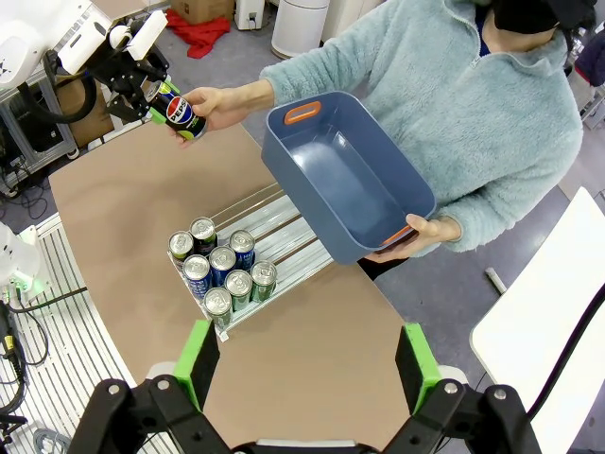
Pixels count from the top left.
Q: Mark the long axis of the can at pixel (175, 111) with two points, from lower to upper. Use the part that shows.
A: (199, 136) and (150, 85)
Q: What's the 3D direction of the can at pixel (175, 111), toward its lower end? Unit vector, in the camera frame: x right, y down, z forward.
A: (0.42, 0.46, 0.78)
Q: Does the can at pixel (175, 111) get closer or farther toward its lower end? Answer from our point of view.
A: farther
